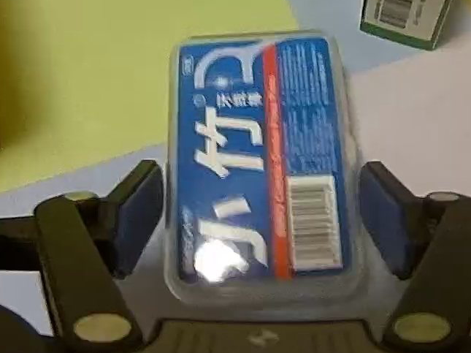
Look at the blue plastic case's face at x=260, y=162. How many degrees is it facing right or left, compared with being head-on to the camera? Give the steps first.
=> Normal (right, down, forward): x=-0.10, y=-0.26, z=-0.96
Result: 4 degrees left
